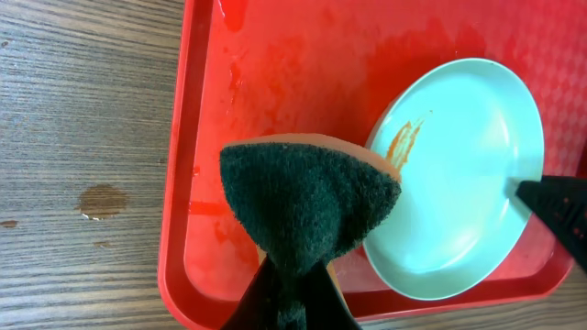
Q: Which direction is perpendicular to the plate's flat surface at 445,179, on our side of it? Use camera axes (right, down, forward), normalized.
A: (0.30, 0.19, -0.93)
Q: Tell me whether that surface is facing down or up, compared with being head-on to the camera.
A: Down.
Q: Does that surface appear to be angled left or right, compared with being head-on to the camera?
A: Right.
